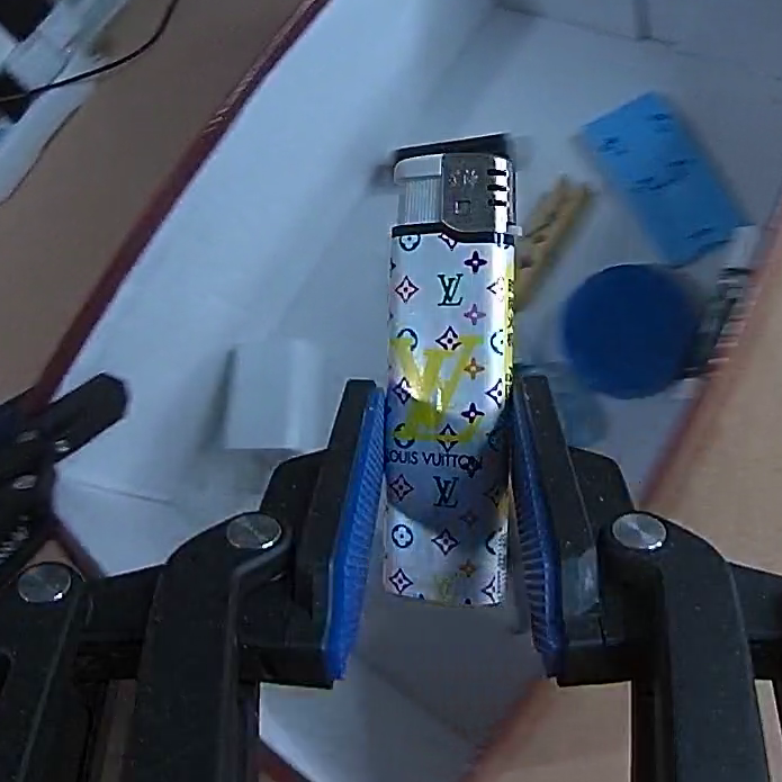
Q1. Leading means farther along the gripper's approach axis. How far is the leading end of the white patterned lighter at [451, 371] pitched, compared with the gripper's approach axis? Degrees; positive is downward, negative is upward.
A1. -62

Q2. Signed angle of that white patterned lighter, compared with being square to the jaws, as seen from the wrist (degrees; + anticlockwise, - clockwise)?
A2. -4

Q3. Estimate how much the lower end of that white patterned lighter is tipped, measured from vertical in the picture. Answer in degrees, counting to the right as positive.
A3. -3

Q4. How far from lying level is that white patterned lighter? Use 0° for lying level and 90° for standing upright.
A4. 14°

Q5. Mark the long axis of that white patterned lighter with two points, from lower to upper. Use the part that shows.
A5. [437, 605] and [463, 136]

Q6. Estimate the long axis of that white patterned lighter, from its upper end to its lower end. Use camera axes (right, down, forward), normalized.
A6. (-0.06, 1.00, 0.01)

